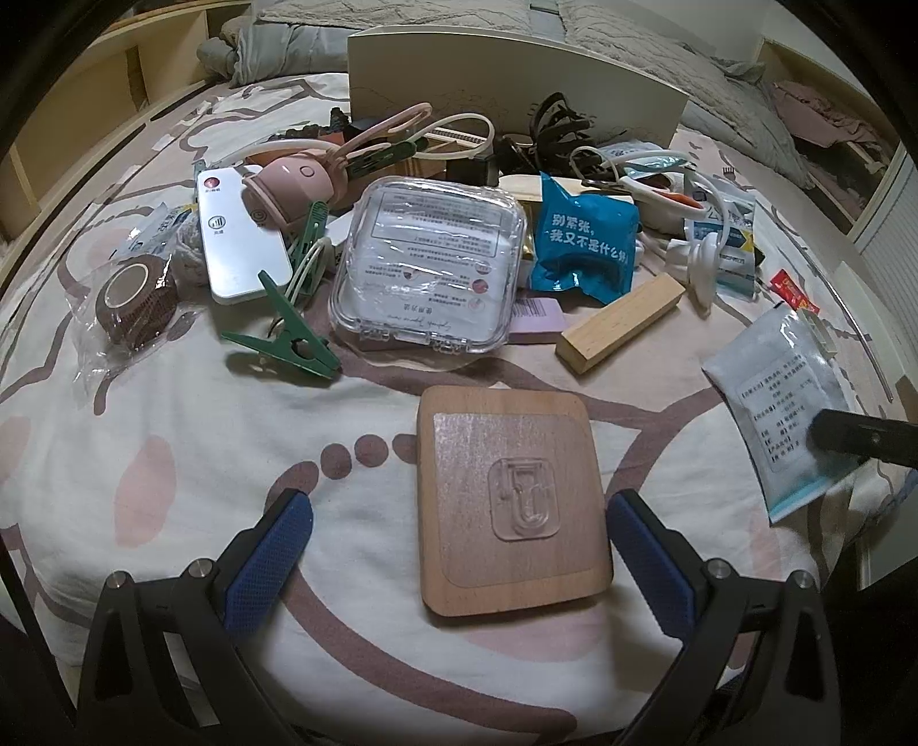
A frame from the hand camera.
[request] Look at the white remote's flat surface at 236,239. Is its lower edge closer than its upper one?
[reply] Yes
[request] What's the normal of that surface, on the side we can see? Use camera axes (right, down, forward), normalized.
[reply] (0.56, -0.34, -0.75)
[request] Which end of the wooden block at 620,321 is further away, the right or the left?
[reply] The right end
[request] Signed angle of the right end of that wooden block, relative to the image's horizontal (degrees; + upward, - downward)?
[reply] 34
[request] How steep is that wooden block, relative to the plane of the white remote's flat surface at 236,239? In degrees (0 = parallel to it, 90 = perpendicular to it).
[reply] 21 degrees
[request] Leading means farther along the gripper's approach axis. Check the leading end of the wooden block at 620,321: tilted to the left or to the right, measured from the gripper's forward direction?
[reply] To the right
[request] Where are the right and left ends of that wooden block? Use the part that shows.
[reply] 679,280 and 560,360
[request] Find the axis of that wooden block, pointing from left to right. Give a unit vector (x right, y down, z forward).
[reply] (0.81, -0.46, 0.35)
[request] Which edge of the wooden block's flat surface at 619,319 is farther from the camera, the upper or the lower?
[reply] The upper edge
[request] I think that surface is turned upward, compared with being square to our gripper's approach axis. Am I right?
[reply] Yes
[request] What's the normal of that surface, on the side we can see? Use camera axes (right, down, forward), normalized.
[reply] (0.06, -0.52, -0.85)
